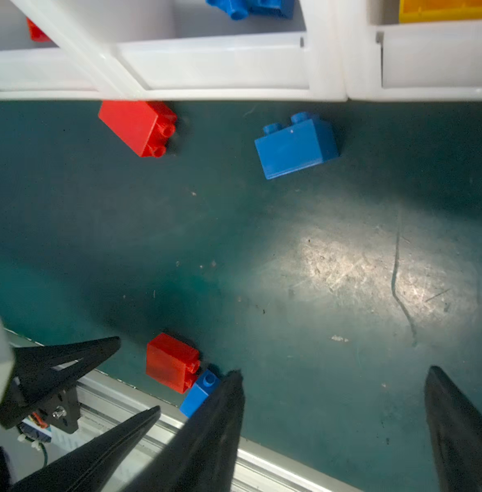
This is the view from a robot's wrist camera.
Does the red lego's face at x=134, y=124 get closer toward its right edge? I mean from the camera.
Yep.
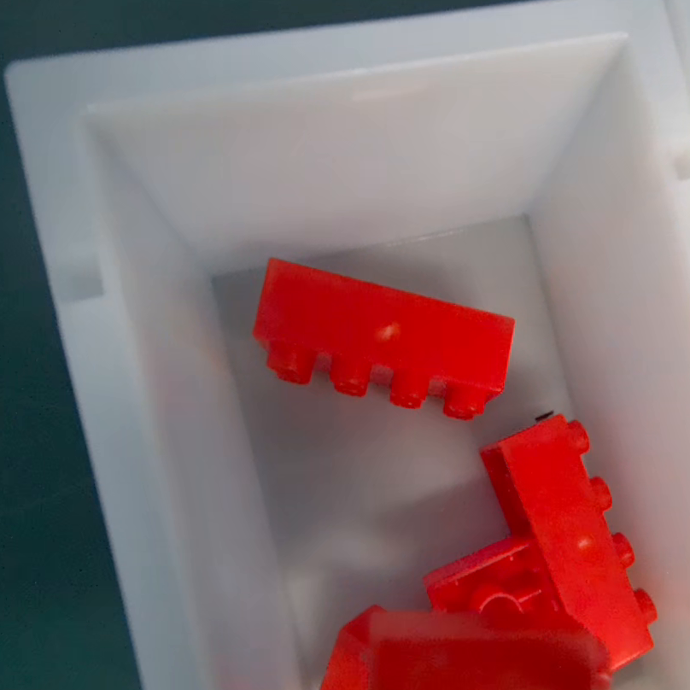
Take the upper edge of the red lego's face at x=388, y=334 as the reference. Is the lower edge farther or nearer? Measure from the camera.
Nearer.
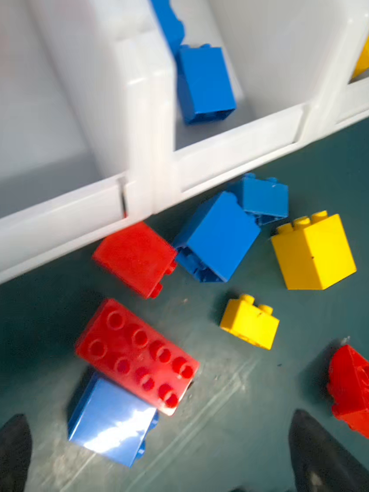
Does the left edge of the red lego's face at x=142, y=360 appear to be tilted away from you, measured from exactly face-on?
Nope.
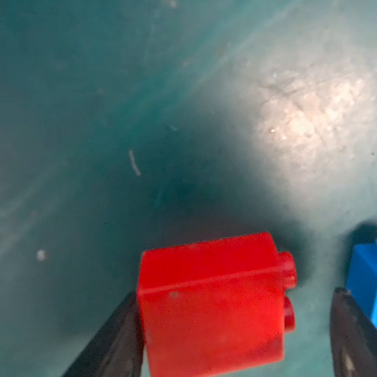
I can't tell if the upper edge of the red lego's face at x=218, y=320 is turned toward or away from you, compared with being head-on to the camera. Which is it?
Toward.
